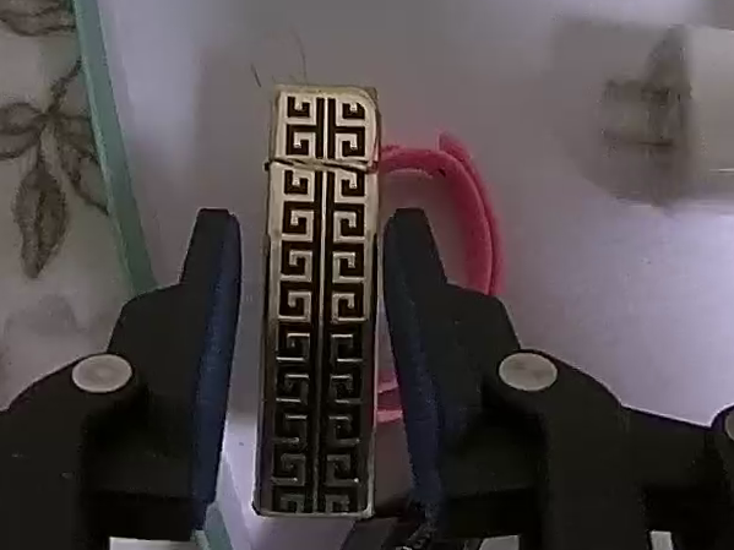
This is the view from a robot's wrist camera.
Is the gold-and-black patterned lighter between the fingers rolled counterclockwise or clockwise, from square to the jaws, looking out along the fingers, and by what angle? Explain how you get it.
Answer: Ends: upper (x=320, y=86); lower (x=320, y=516)
Axis, lower to upper (right, down, forward): x=-0.02, y=-0.99, z=0.14
Fingers: x=-0.09, y=-0.55, z=0.83
Result: 0 degrees
